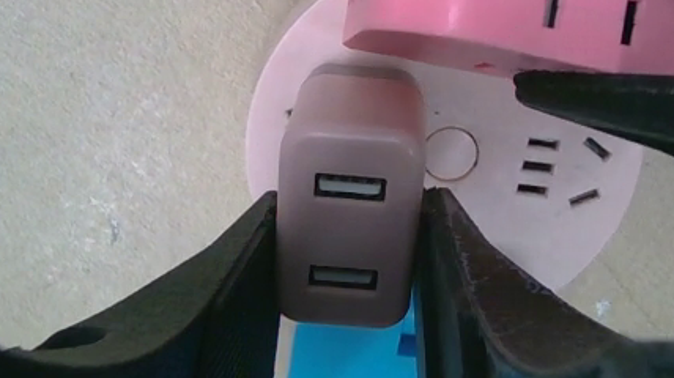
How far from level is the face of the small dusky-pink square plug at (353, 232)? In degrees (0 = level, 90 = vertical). 5 deg
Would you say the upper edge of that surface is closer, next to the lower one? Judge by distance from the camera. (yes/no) yes
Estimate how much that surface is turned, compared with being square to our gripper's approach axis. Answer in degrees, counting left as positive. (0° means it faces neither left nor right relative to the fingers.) -4
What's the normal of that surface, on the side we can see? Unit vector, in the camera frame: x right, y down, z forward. x=-0.01, y=0.33, z=-0.94
